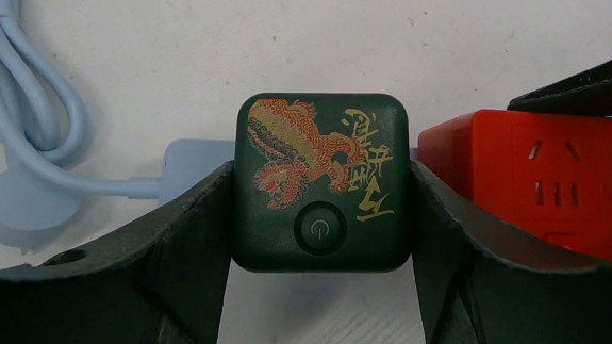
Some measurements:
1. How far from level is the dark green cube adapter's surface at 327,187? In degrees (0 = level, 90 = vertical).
13°.
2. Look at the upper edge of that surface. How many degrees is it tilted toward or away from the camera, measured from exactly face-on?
4° away from the camera.
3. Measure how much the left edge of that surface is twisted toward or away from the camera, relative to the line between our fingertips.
0°.
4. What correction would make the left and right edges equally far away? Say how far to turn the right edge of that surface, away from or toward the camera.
Turn it 2° away from the camera.
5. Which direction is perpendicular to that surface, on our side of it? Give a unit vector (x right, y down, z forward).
x=-0.09, y=-0.10, z=-0.99
